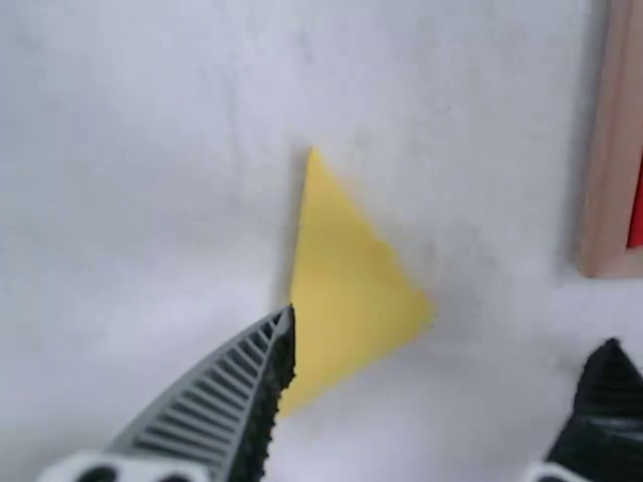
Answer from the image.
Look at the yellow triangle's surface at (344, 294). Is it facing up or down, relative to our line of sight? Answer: down
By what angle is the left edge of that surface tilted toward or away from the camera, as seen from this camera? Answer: 3° toward the camera
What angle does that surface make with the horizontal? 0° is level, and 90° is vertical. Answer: 1°
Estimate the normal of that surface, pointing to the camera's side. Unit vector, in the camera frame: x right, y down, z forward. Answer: [0.00, 0.42, -0.91]
